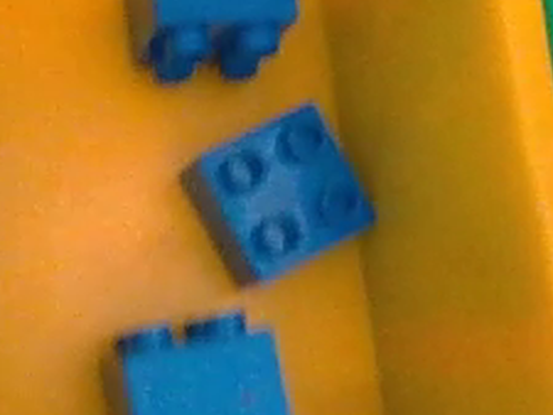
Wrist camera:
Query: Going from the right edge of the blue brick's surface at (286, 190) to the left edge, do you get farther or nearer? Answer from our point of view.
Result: nearer
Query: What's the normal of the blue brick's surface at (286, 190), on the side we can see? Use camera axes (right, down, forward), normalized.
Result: x=0.35, y=-0.17, z=-0.92
